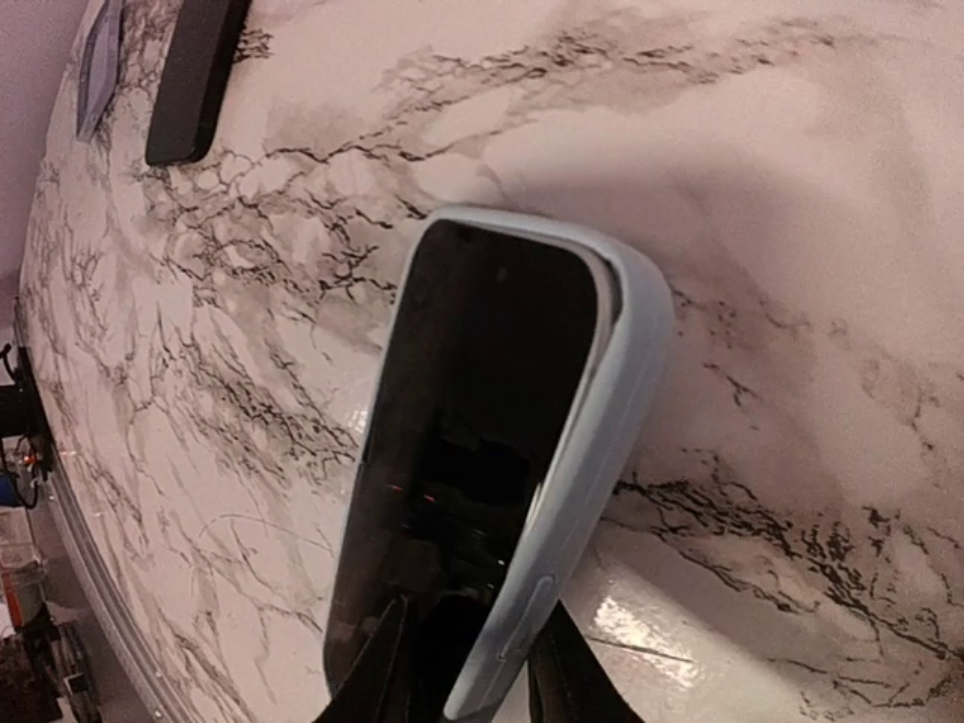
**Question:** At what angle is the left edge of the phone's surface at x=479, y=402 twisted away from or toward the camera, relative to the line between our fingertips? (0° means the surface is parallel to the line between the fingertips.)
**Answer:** away by 40 deg

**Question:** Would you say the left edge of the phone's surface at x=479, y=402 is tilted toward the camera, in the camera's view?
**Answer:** no

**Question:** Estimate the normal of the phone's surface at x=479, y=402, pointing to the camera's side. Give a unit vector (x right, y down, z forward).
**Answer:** [-0.63, -0.04, -0.78]

